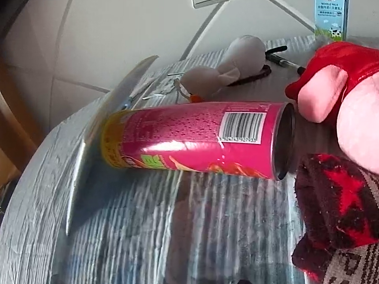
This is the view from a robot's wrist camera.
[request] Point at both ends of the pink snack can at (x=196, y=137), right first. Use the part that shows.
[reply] (x=292, y=144) and (x=101, y=141)
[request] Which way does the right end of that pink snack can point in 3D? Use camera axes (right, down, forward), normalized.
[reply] (0.81, 0.05, -0.58)
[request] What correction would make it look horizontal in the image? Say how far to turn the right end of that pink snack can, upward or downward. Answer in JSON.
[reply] {"turn": "up", "degrees": 1}
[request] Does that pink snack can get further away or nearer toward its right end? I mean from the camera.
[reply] nearer
